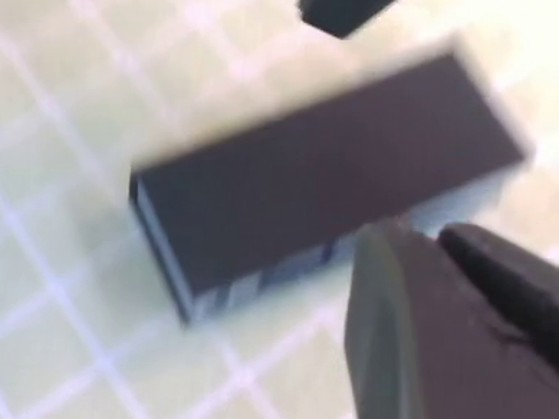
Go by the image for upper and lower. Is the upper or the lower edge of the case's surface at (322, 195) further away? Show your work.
Normal (right, down, forward): (0.17, -0.27, -0.95)
Result: the upper edge
